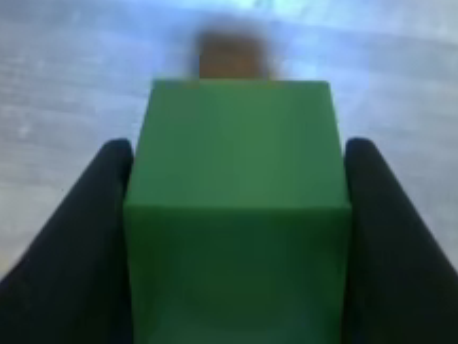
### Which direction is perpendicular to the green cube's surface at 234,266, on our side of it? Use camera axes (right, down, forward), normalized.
[0.01, 0.55, -0.83]

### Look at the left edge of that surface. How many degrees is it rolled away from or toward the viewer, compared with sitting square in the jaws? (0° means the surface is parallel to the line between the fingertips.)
2 degrees toward

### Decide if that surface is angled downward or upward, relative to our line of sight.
Down

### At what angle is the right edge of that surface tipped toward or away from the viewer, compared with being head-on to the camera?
1 degree away

